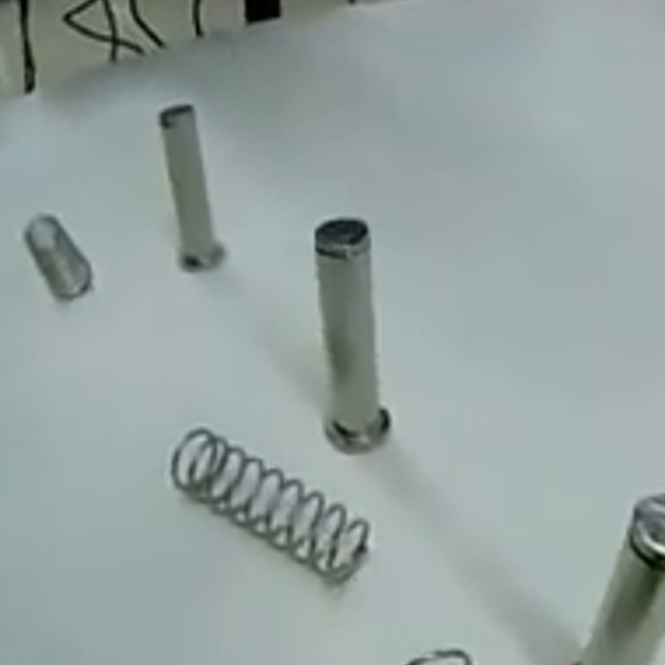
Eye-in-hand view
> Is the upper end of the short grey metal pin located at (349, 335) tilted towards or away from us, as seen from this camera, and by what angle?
39° towards us
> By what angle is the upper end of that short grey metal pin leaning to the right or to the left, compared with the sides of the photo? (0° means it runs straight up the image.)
5° to the left
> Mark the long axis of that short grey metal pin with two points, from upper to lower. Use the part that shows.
(340, 218) and (360, 452)
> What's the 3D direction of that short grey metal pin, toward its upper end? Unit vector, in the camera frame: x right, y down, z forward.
x=-0.09, y=-0.79, z=-0.61
